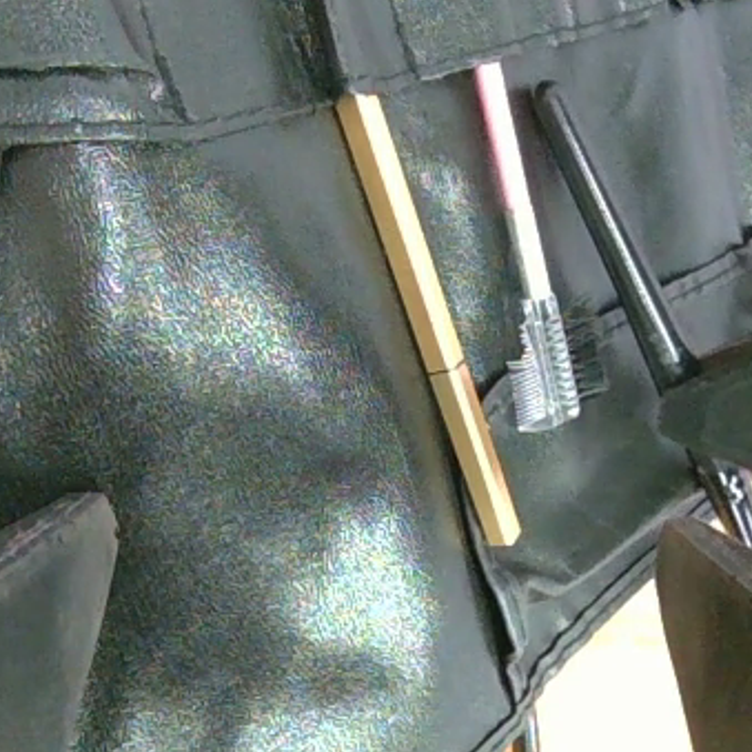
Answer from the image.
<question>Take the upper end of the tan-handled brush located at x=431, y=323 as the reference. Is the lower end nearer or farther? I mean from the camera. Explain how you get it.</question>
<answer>Ends: lower x=506, y=545; upper x=352, y=94
Axis, upper to lower (right, down, forward): (0.33, 0.92, 0.22)
Result: farther</answer>
